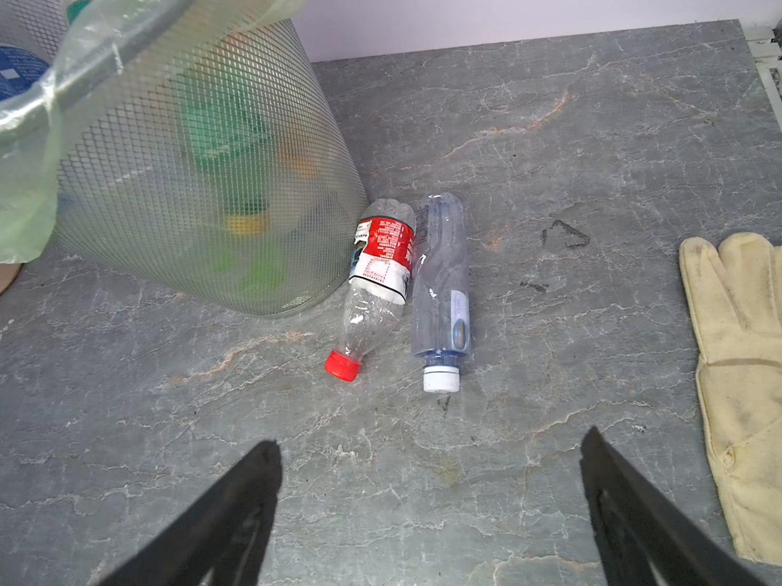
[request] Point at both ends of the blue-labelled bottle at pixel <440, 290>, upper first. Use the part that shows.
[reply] <438, 193> and <442, 392>
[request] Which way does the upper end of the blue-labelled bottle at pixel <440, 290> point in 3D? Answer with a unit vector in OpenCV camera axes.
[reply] [0.03, -0.96, 0.28]
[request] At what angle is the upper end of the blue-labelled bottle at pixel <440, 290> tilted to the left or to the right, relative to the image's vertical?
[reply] Left by 1°.
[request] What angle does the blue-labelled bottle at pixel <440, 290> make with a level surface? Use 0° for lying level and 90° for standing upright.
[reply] 3°.
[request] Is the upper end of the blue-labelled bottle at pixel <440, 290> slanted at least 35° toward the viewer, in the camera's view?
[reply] No.
